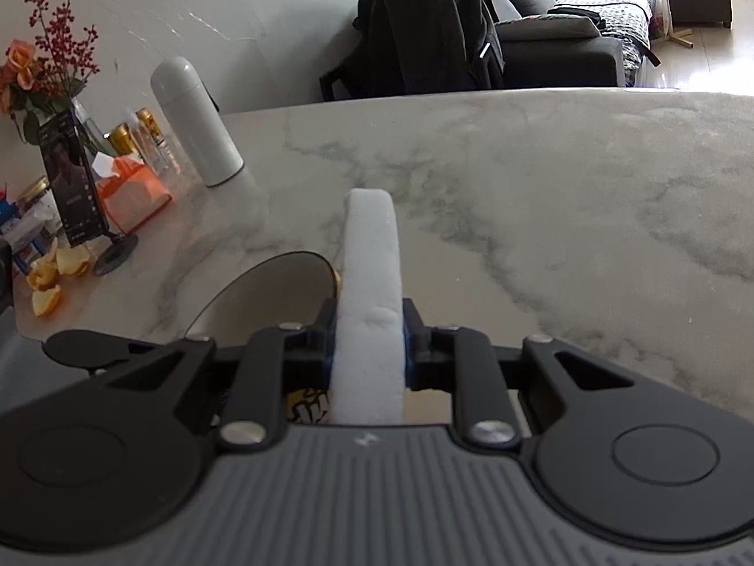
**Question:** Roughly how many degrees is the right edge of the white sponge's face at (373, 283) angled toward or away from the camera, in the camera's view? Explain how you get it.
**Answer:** Normal (right, down, forward): [0.01, -0.75, -0.66]
Result: 1° away from the camera

